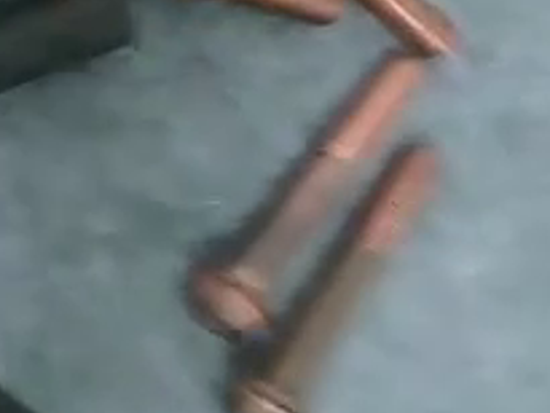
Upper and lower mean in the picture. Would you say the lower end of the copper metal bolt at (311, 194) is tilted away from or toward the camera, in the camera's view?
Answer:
toward
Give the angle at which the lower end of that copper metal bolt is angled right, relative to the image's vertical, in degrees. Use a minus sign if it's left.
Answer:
-36
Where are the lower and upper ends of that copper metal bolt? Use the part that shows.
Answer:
(213, 330) and (413, 53)
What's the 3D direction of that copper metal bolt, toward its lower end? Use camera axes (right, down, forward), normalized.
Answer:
(-0.54, 0.78, -0.31)
